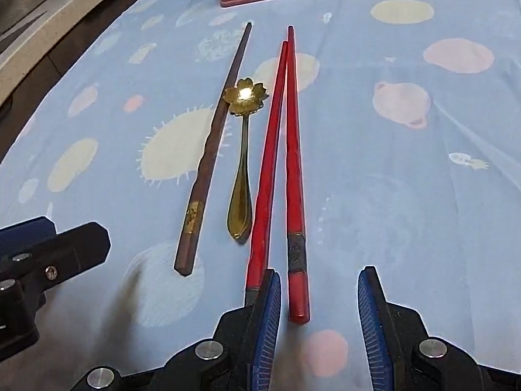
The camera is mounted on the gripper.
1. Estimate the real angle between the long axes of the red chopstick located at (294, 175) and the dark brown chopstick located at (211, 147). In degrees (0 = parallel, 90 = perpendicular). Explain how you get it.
Ends: upper (291, 26); lower (300, 323)
Axis, lower to upper (right, down, forward): x=0.03, y=-0.79, z=0.61
Other ends: upper (250, 22); lower (182, 275)
Other axis, lower to upper: x=0.10, y=-0.80, z=0.59
Result: 4 degrees
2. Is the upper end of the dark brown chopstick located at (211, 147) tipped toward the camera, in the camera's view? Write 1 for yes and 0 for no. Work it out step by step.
Ends: upper (250, 22); lower (182, 275)
Axis, lower to upper (right, down, forward): x=0.10, y=-0.80, z=0.59
Result: 0
